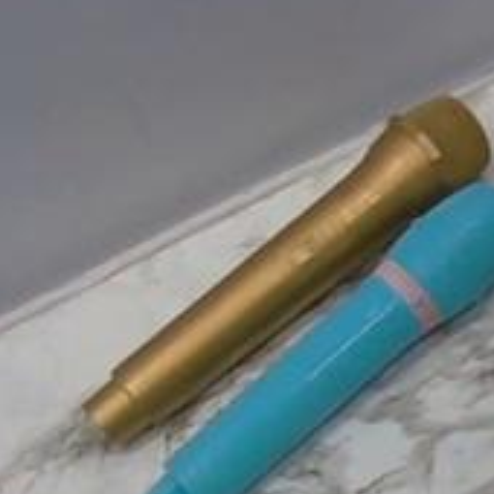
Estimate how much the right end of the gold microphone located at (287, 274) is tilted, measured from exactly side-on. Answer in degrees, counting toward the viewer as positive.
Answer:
-6
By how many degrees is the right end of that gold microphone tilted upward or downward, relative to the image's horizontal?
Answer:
39 degrees upward.
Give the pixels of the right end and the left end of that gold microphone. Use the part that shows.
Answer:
(477, 121) and (99, 428)
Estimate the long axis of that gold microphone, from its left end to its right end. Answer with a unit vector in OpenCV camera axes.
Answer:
[0.78, -0.63, 0.08]
